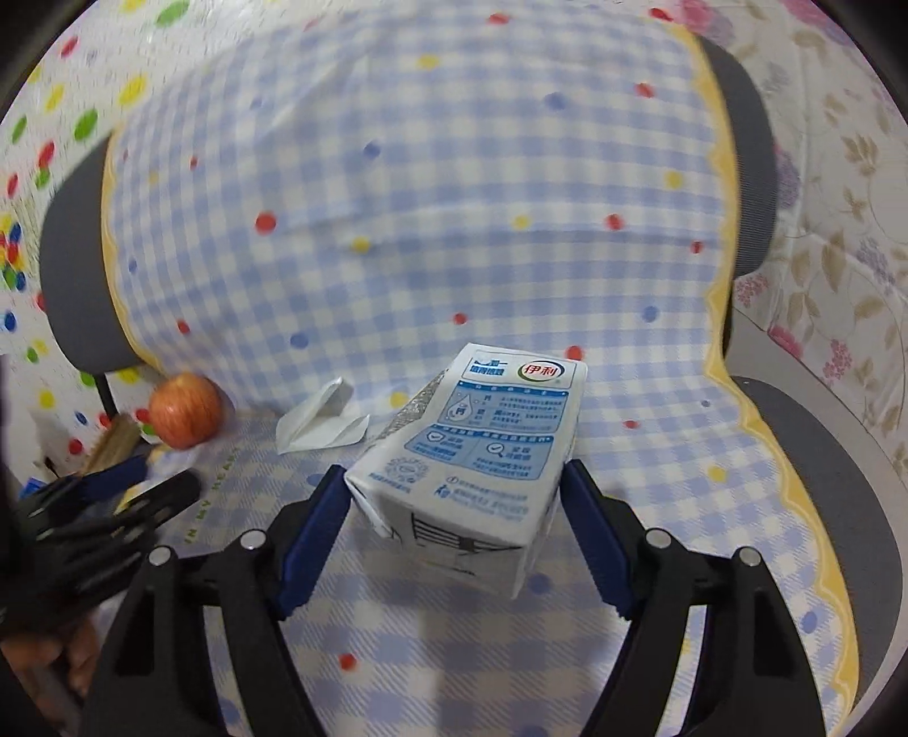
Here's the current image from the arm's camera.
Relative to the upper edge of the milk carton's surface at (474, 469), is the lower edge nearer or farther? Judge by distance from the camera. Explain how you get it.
Normal (right, down, forward): (-0.08, -0.90, -0.42)
Result: nearer

